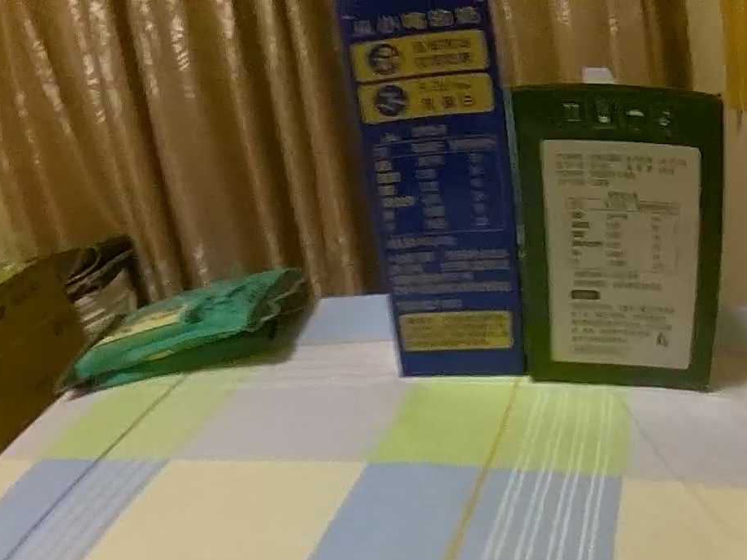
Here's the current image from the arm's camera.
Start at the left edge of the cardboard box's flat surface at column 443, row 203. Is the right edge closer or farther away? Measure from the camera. closer
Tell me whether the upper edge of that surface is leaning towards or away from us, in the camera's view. towards us
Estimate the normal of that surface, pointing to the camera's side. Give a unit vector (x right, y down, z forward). (-0.24, 0.32, -0.91)
